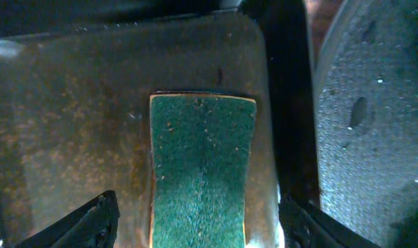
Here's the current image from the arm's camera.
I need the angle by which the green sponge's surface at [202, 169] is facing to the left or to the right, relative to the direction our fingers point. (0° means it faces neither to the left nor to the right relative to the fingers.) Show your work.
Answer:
Normal (right, down, forward): (0.10, 0.05, -0.99)
Fingers: (-0.04, -0.44, 0.90)
Result: 4 degrees to the right.
